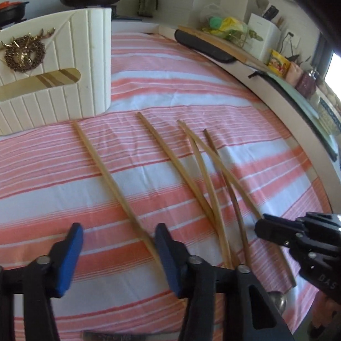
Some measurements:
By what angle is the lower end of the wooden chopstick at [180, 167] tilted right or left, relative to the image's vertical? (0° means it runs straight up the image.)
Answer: 35 degrees right.
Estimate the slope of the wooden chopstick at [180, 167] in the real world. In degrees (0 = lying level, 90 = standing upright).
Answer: 1 degree.
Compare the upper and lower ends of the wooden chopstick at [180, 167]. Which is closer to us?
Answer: Lower.
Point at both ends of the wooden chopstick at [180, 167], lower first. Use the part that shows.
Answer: [217, 225] and [137, 112]
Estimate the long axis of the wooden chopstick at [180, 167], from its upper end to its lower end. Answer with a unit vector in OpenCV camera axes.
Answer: x=0.54, y=0.78, z=-0.31
